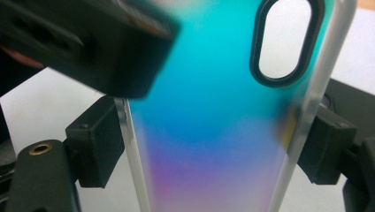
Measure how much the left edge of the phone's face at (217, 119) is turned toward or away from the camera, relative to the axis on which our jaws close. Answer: 0 degrees.
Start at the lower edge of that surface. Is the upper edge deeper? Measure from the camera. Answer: Nope.
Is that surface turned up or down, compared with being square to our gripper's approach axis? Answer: Down.
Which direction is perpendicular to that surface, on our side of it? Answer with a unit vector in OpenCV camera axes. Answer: (0.01, 0.48, -0.88)
